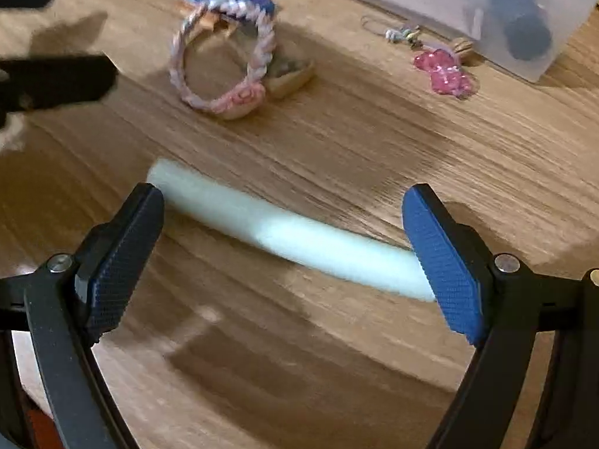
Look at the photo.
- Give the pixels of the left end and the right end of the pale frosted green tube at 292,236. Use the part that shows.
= 149,172 and 440,286
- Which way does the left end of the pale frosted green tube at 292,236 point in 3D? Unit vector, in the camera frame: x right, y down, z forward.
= (-0.93, -0.37, 0.09)
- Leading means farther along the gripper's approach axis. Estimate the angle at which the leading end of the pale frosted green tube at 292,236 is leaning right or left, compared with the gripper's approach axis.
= 70° left
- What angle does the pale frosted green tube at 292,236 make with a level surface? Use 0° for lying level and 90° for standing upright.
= 1°
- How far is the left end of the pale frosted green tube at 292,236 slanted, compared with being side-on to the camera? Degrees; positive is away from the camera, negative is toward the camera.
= 7
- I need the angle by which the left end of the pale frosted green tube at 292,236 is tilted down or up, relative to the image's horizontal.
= 21° up
